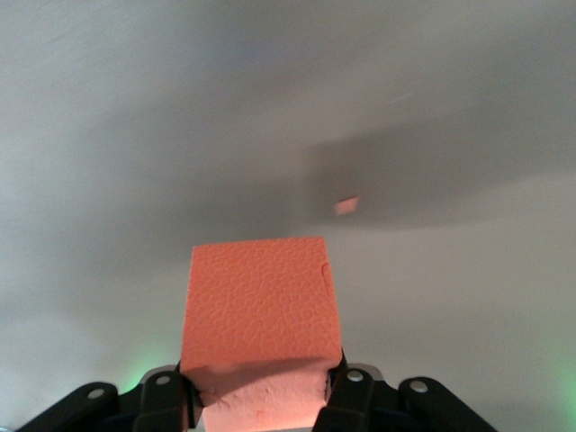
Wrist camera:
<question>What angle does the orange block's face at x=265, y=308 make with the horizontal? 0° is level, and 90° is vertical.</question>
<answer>85°</answer>
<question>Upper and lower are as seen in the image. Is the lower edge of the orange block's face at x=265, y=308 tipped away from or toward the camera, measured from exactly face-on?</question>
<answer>Toward</answer>
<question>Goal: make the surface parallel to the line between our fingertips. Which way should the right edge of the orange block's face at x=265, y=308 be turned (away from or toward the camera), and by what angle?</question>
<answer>Turn it away from the camera by 1°</answer>
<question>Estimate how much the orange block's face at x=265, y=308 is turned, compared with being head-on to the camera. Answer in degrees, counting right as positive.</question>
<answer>-5</answer>
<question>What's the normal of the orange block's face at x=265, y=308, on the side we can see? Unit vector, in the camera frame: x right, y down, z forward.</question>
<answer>x=-0.02, y=-0.65, z=-0.76</answer>
